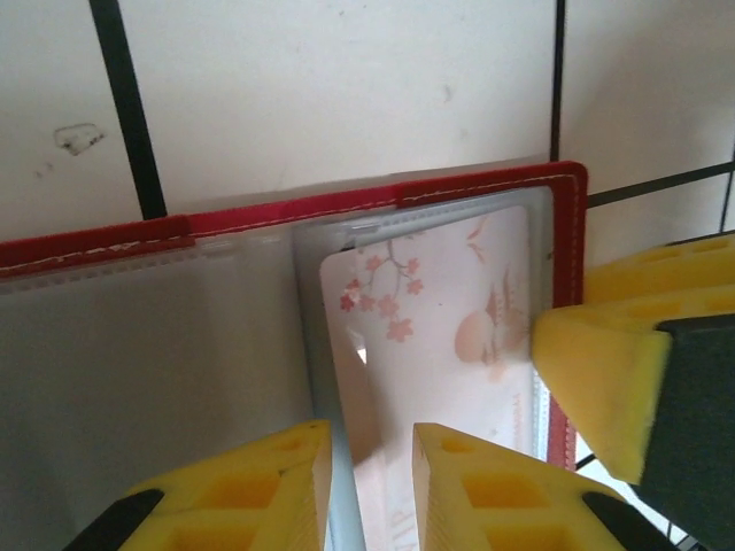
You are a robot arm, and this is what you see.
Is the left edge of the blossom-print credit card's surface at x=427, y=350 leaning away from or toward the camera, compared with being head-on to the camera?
Toward the camera.
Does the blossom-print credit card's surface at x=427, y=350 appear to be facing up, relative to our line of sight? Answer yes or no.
No.
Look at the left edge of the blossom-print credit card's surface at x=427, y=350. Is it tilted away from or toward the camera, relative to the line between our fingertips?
Toward the camera.
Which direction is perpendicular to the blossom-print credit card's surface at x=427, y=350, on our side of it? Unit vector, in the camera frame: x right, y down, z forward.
x=0.50, y=0.21, z=-0.84
